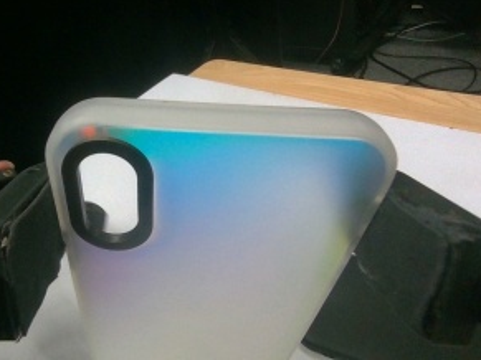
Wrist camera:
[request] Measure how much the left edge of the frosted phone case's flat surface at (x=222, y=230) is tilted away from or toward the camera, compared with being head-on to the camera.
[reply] toward the camera by 8 degrees
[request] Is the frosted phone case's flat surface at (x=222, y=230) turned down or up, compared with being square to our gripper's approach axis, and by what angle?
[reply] down by 15 degrees
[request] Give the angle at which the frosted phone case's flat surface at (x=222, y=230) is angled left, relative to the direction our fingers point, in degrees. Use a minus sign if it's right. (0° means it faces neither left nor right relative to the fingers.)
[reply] 1
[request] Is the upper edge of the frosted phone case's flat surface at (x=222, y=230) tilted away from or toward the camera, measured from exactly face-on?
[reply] toward the camera
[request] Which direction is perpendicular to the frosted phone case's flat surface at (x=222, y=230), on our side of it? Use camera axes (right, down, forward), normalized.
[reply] x=0.15, y=0.59, z=-0.79
